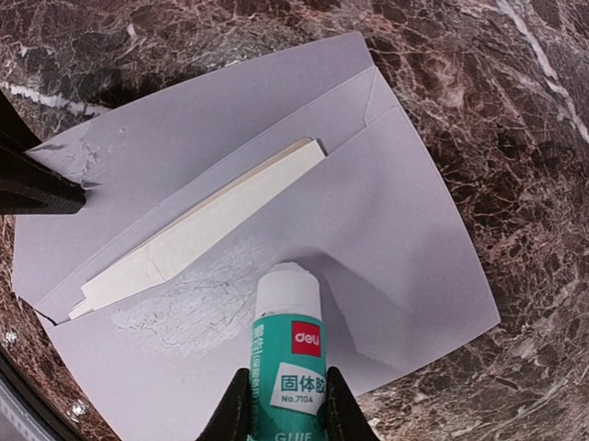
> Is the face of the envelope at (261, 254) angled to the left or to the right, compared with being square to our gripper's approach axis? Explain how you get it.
Normal (right, down, forward): (-0.13, 0.16, -0.98)
Fingers: (-0.02, -0.43, 0.90)
Result: Left
